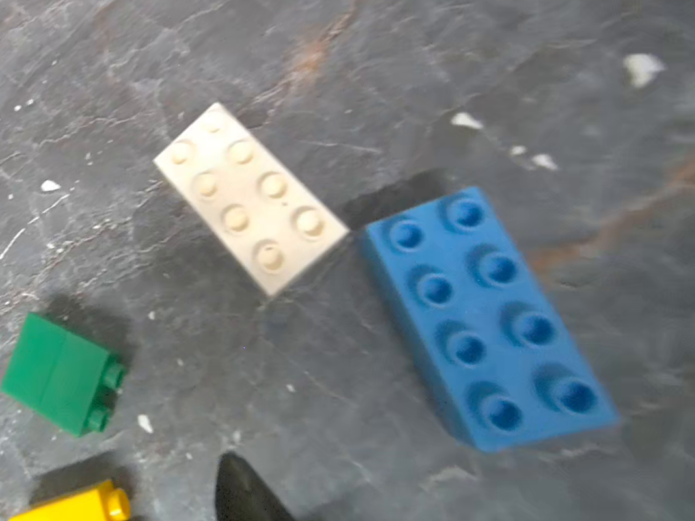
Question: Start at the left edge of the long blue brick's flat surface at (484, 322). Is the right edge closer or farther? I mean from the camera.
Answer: Farther.

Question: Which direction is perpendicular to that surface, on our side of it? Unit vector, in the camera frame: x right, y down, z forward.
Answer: (0.10, -0.16, -0.98)

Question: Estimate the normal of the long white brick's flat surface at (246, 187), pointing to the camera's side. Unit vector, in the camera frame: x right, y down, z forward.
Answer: (0.12, -0.16, -0.98)

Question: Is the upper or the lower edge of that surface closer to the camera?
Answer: The lower edge.

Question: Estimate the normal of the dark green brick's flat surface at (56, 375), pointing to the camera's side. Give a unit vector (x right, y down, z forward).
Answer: (0.14, -0.18, -0.98)

